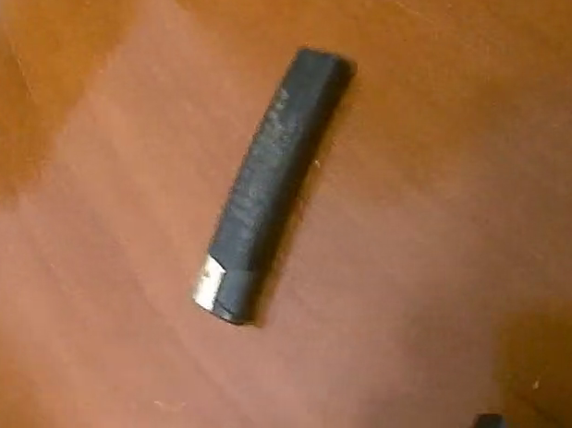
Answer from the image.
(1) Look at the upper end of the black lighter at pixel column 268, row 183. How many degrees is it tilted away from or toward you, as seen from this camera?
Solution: 4° away from me.
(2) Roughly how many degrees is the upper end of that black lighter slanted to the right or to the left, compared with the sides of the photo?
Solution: 20° to the right.
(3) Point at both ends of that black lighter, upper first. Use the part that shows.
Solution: column 326, row 49 and column 225, row 322
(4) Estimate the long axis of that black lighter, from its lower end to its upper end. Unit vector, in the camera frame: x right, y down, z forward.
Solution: [0.34, -0.94, 0.04]
